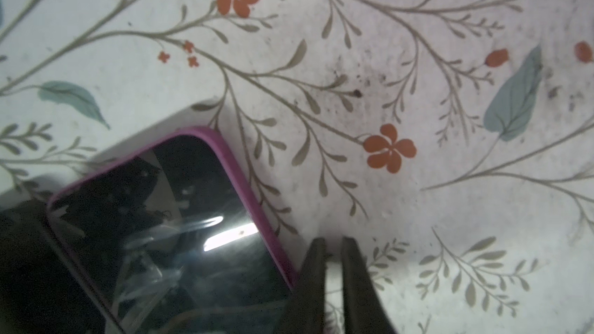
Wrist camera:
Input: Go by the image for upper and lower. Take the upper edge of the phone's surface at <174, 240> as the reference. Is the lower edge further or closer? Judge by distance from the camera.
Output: further
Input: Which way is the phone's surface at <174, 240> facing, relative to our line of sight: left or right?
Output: left
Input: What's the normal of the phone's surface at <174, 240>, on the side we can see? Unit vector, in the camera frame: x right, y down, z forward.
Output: (-0.17, 0.37, -0.91)
